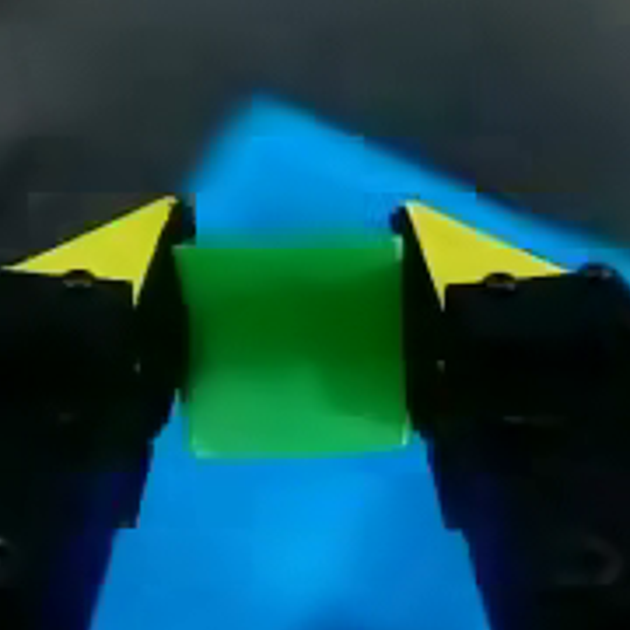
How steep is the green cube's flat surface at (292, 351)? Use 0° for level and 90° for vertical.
23 degrees
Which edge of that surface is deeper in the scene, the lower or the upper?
Lower
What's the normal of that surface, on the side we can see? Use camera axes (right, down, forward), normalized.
x=0.03, y=0.29, z=-0.96
